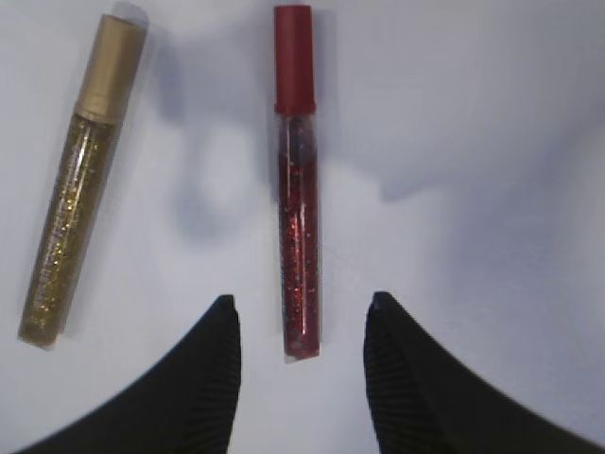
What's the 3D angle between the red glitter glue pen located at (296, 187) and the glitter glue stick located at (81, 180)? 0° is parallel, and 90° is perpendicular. 23°
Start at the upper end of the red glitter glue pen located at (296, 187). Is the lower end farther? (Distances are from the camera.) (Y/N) Y
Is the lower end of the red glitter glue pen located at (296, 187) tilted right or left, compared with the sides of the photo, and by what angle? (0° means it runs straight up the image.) right by 1°
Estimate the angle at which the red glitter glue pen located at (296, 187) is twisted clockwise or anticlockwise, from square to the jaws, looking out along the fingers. anticlockwise by 1°
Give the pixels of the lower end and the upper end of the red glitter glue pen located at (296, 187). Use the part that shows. (300, 360) and (292, 5)
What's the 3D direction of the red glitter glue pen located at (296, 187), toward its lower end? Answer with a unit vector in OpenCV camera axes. (0.02, 0.94, 0.34)
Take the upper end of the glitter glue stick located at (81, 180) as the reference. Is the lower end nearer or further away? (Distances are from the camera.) further away
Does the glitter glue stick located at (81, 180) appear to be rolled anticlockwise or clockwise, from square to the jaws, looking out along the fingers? clockwise
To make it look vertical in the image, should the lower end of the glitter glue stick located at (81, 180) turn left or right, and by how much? turn it right by 15°
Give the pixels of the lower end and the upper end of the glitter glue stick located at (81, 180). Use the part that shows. (36, 347) and (123, 19)
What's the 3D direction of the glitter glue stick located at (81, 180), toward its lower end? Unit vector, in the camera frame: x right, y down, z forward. (-0.38, 0.86, 0.33)
